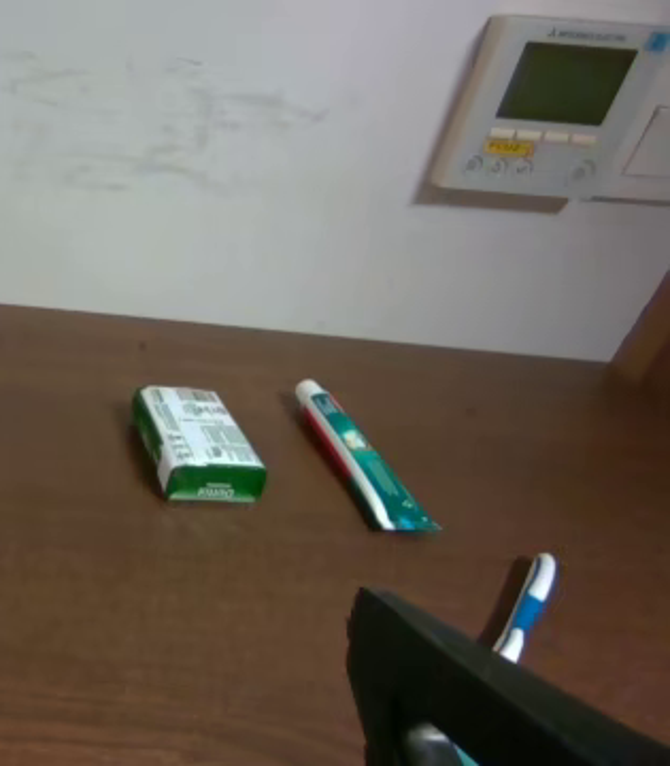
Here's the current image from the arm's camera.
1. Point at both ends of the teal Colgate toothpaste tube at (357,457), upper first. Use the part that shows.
(303,381) and (415,540)
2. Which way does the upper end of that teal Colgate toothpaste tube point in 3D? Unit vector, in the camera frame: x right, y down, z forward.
x=-0.39, y=-0.57, z=0.73
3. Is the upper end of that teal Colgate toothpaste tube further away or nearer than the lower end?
Further away
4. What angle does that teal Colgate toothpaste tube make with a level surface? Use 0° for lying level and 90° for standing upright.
5°
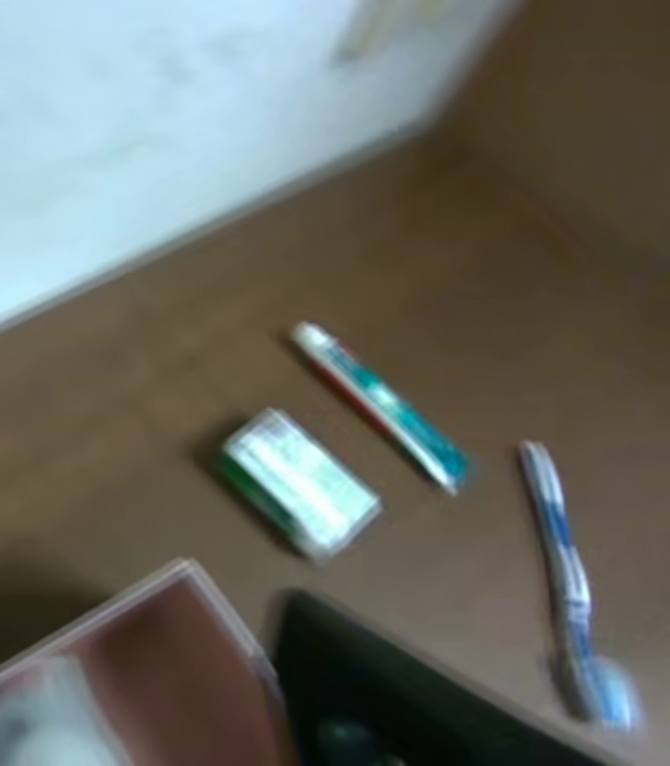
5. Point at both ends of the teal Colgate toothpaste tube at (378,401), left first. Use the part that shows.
(296,328) and (468,482)
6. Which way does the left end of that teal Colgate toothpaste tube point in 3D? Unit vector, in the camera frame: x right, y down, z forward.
x=-0.70, y=-0.71, z=0.04
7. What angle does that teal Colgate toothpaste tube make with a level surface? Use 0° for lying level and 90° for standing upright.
3°
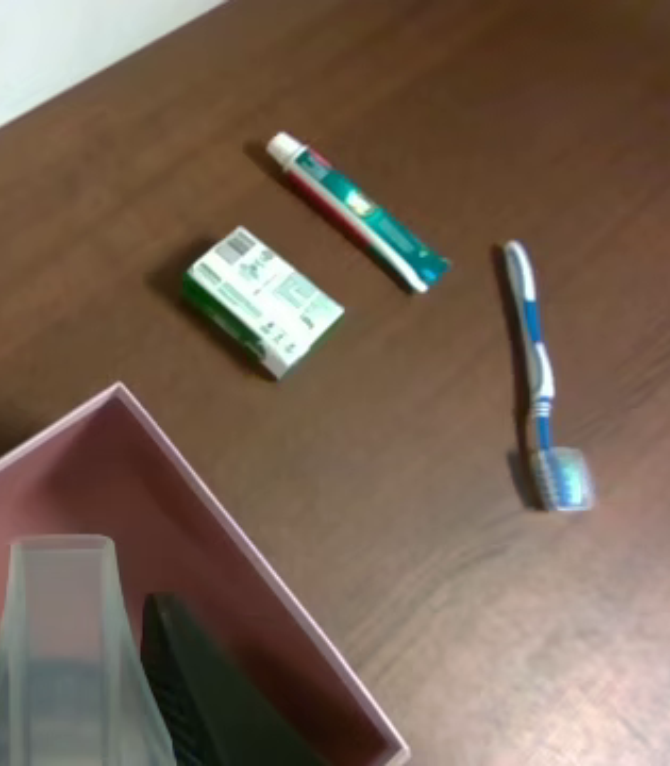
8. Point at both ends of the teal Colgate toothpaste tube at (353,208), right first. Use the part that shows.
(436,280) and (272,139)
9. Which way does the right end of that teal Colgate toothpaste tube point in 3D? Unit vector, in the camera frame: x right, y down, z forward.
x=0.71, y=0.70, z=0.05
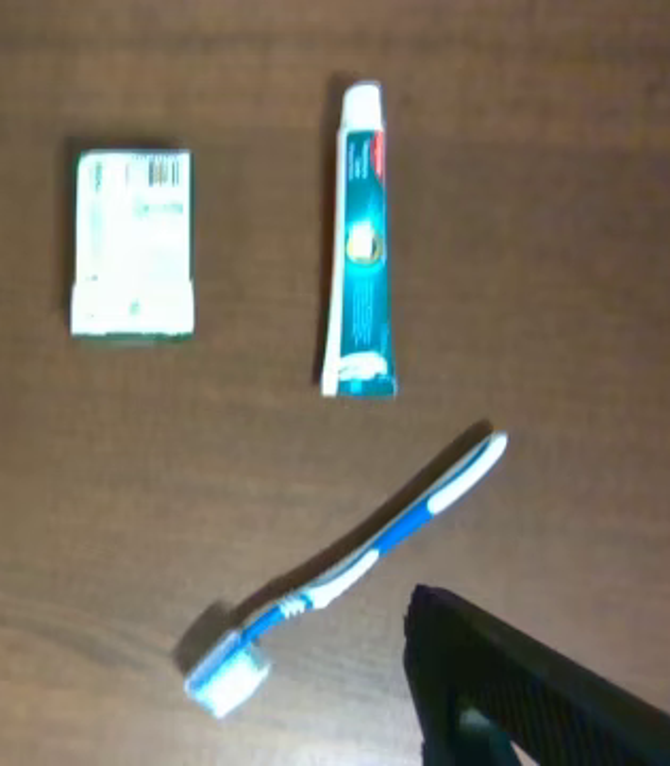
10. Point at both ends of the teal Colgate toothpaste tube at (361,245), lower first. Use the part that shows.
(362,396) and (360,83)
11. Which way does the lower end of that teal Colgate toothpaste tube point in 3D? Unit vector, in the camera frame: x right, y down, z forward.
x=0.00, y=1.00, z=-0.02
